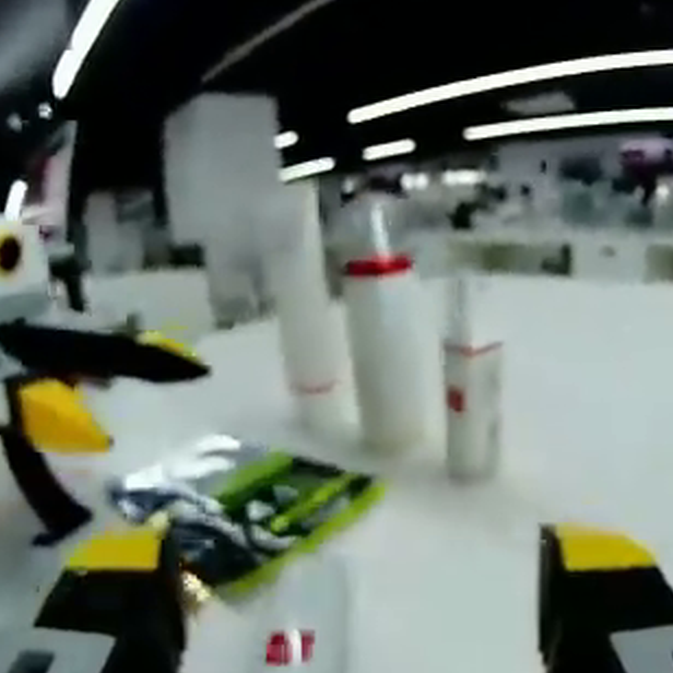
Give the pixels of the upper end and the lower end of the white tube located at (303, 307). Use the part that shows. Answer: (283, 185) and (326, 429)
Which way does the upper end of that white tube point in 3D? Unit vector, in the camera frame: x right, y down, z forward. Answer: (-0.16, -0.96, -0.21)
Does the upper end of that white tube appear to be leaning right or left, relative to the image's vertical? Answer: Left.
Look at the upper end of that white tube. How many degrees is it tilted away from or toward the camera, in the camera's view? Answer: Toward the camera by 8 degrees.
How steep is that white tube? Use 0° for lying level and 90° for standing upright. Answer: 87 degrees.
